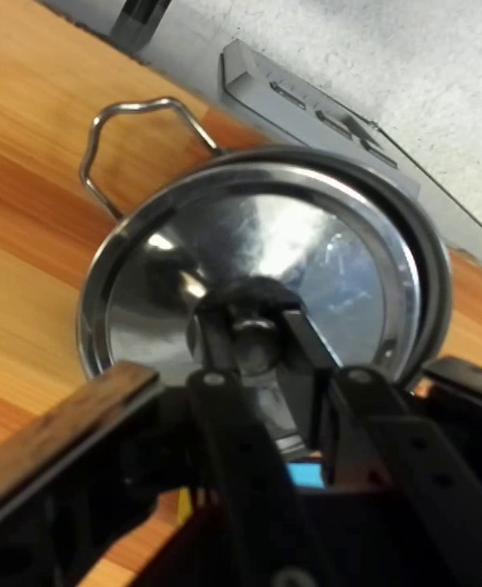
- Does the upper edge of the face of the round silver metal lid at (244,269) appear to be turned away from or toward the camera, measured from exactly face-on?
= toward
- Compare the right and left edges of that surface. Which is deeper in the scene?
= right
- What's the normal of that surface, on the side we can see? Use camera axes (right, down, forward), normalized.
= [0.13, 0.34, -0.93]
